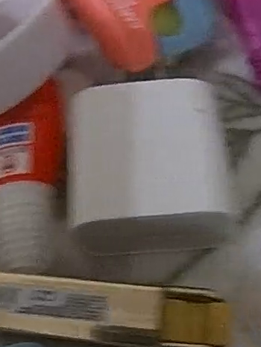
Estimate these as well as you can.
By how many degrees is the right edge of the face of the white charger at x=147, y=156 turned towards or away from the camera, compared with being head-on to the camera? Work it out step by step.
Normal (right, down, forward): [-0.13, -0.44, -0.89]
Result: towards by 7°
